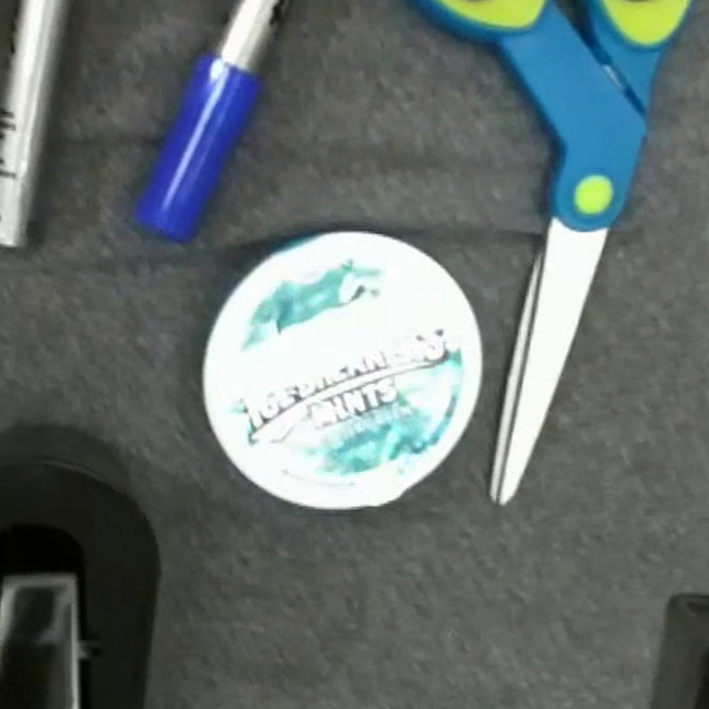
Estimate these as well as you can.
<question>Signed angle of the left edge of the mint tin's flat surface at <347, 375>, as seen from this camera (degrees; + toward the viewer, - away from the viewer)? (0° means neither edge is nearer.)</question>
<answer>13</answer>
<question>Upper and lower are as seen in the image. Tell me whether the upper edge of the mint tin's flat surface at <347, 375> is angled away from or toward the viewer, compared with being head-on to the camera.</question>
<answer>Toward the viewer.</answer>
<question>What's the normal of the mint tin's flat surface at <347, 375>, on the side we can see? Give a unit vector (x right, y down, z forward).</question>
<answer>(0.23, 0.19, -0.95)</answer>
